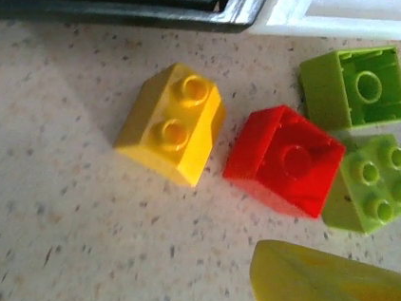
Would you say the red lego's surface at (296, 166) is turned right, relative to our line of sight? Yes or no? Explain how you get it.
Normal (right, down, forward): x=0.44, y=-0.09, z=-0.89
Result: Yes
